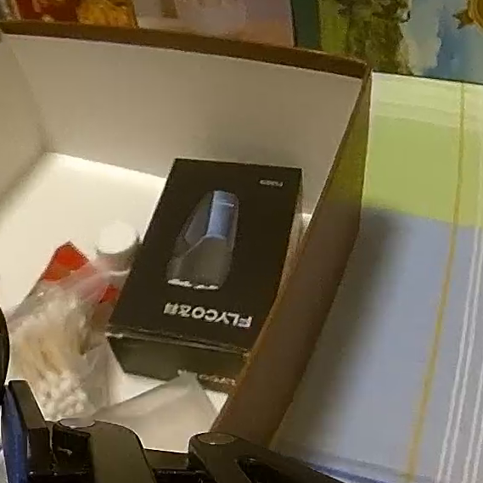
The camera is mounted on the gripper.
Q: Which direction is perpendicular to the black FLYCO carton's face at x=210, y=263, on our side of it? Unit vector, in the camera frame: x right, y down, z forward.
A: (-0.06, -0.67, -0.74)
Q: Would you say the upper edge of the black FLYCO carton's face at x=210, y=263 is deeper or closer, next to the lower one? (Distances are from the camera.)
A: deeper
